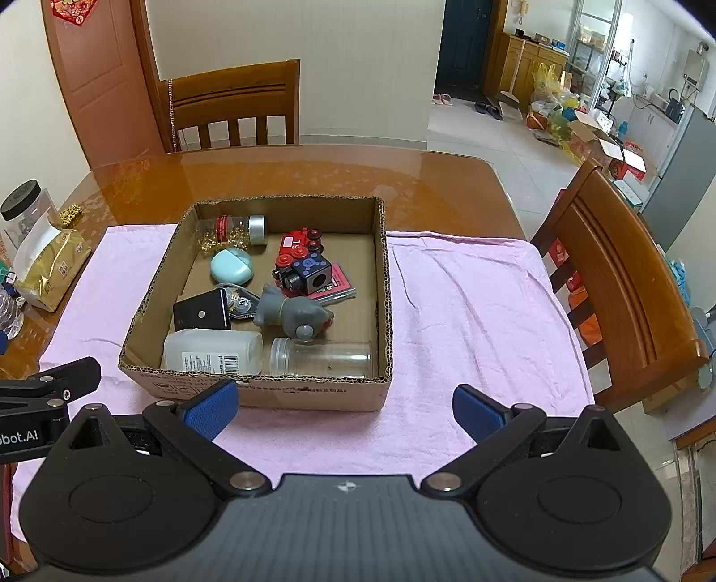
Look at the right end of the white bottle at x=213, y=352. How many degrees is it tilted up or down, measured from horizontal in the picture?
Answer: 5° down.
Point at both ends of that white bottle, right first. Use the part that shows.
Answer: x=262, y=356 and x=164, y=347
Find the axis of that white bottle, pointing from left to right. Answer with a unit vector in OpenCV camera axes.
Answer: [0.99, 0.05, 0.10]
